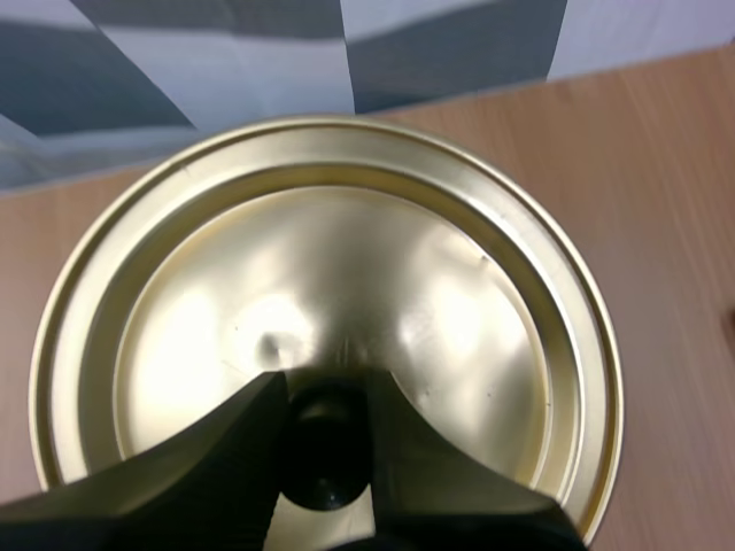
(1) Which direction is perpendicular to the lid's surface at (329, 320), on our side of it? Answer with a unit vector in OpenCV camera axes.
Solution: (-0.03, -0.03, -1.00)
